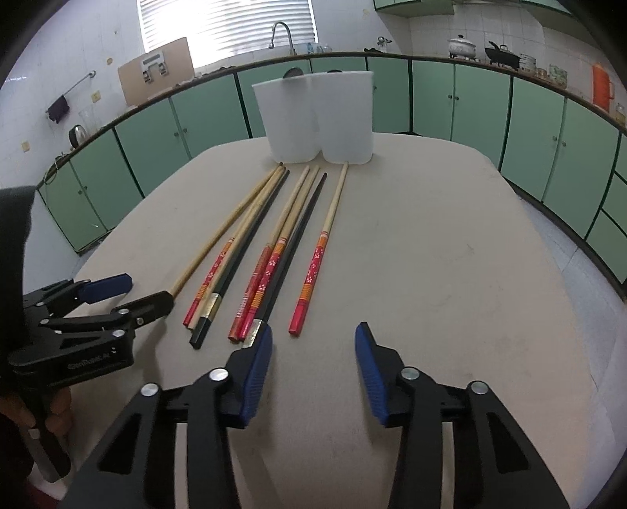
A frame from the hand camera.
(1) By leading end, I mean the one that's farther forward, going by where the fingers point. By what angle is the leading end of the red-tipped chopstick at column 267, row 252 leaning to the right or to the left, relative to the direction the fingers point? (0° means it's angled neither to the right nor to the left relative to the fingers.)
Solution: 12 deg right
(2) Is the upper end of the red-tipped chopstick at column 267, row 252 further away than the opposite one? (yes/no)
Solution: Yes
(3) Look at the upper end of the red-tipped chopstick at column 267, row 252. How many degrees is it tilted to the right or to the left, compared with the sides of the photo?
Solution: 24 deg right
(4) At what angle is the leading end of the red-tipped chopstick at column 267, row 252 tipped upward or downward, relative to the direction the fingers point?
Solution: 32 deg up
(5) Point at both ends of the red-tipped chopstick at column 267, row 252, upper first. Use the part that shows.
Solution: column 308, row 166 and column 231, row 340
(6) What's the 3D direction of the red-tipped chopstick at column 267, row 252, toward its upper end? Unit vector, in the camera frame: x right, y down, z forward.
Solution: x=0.17, y=-0.68, z=0.71
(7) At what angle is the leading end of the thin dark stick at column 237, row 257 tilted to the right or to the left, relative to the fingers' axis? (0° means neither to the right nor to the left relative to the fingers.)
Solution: 11 deg right
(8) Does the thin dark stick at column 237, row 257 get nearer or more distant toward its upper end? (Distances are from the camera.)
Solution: More distant
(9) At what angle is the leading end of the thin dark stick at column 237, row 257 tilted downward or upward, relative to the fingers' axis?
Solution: 31 deg up
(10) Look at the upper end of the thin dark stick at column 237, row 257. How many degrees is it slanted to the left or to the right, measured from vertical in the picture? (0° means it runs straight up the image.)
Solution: 28 deg right
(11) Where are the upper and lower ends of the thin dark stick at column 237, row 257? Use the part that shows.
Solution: column 289, row 170 and column 193, row 348
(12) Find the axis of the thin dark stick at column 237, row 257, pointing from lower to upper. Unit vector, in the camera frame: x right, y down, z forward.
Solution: x=0.17, y=-0.67, z=0.72
